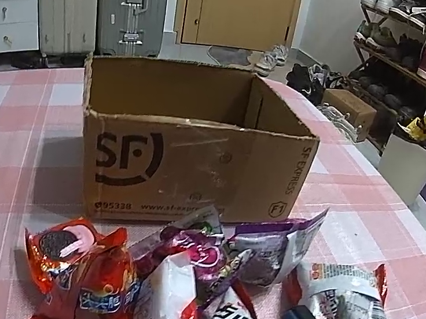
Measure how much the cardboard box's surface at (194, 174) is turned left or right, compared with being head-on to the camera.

right by 12°

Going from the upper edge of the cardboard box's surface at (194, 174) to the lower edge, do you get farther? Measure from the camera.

yes

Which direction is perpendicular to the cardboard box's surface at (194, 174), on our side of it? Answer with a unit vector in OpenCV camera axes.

[0.20, 0.57, -0.79]

